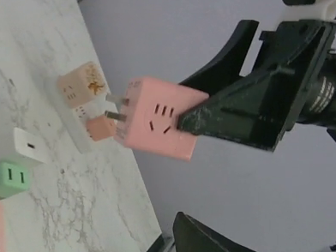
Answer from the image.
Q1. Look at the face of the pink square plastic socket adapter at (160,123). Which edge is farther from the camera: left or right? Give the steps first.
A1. Normal (right, down, forward): [0.28, 0.15, -0.95]
Result: The right edge.

